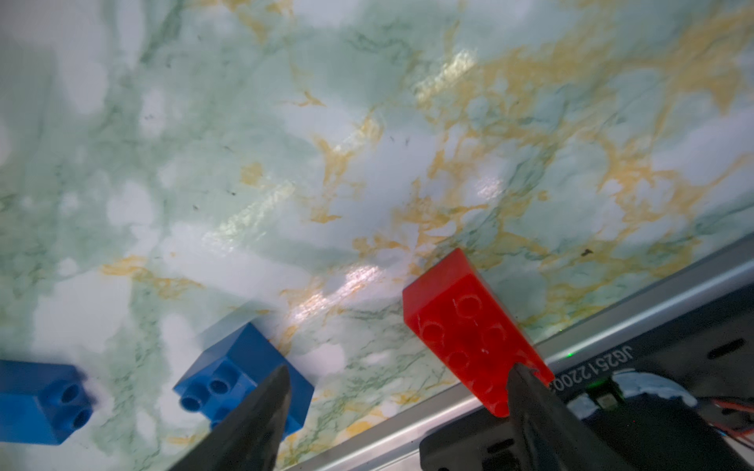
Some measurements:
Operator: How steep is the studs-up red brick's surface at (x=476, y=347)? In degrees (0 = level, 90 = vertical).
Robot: 5 degrees.
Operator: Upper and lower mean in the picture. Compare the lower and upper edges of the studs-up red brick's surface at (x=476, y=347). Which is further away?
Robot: Lower.
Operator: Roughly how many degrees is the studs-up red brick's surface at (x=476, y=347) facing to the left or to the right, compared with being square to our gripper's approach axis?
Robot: Right by 1 degree.
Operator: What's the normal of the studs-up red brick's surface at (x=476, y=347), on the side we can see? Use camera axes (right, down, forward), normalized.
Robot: [-0.04, 0.30, -0.95]
